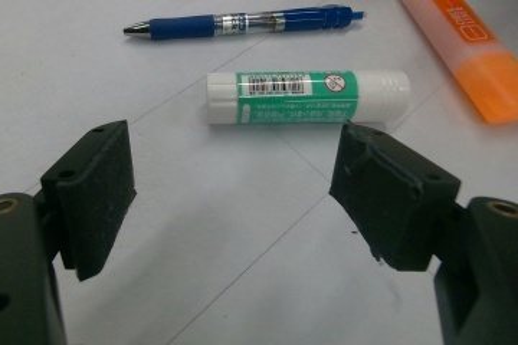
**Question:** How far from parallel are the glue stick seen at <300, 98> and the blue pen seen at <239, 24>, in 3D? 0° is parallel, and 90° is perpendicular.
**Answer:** 5 deg

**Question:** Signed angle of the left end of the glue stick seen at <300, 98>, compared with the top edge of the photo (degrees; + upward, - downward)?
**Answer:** -1

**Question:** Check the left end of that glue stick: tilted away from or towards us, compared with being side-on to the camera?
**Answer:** towards us

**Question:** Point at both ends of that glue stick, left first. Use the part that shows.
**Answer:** <207, 100> and <409, 95>

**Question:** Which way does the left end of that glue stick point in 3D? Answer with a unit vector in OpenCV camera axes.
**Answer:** [-0.99, 0.03, -0.16]

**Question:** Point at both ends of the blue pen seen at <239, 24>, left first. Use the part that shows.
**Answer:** <124, 31> and <362, 18>

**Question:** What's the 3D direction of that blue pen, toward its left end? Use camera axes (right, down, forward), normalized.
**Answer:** [-0.97, 0.09, -0.22]

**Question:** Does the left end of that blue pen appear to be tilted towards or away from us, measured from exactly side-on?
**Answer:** towards us

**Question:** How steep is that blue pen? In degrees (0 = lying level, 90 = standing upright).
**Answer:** 1 deg

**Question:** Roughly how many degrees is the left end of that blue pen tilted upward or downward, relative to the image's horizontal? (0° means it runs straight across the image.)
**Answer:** 3 deg downward

